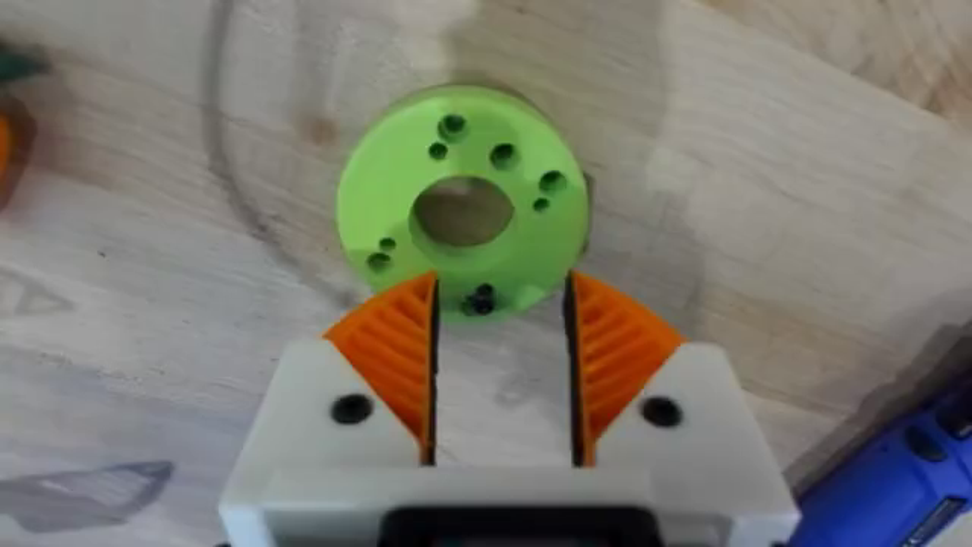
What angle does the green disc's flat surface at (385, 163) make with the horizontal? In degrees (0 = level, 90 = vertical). 0°
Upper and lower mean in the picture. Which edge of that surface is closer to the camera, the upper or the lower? Upper
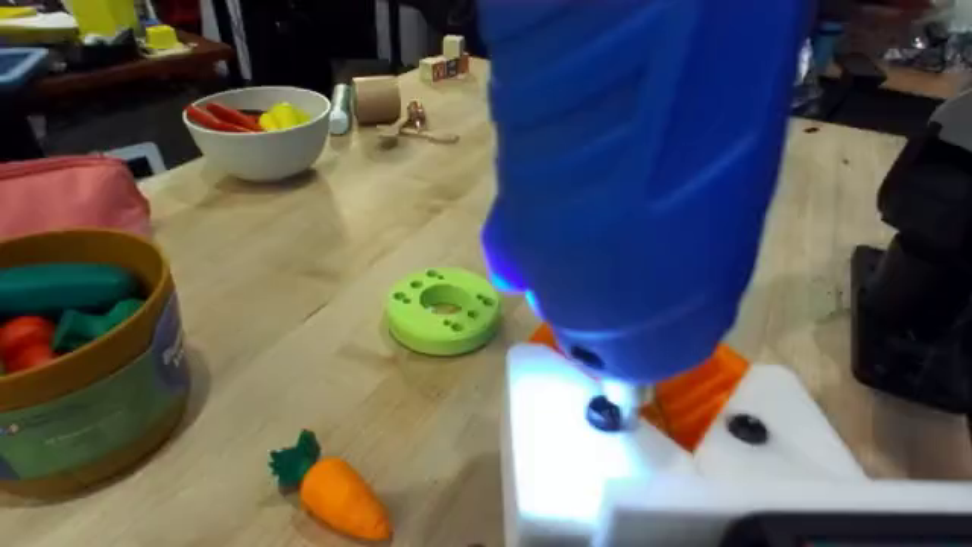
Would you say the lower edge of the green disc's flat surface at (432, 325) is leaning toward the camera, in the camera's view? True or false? True
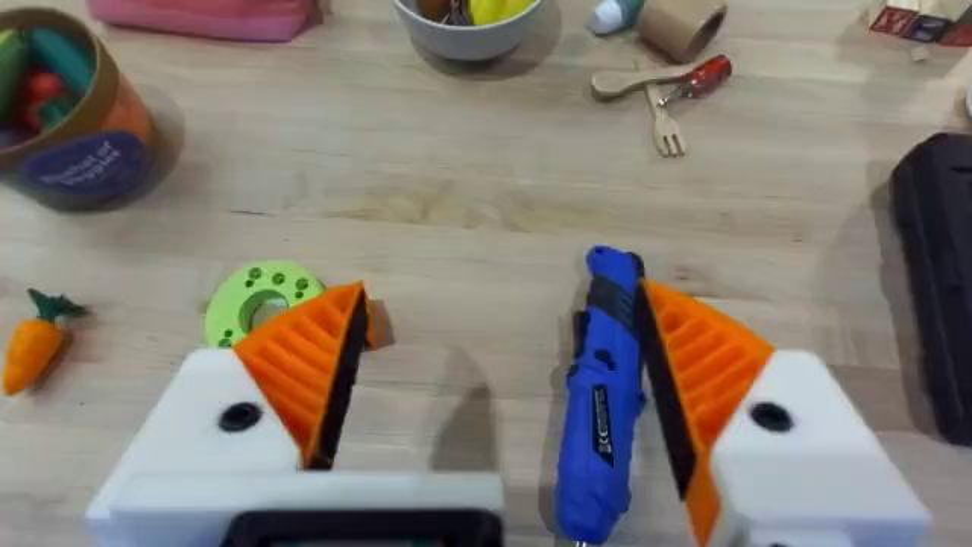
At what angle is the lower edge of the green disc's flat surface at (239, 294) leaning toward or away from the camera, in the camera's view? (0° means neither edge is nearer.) 19° toward
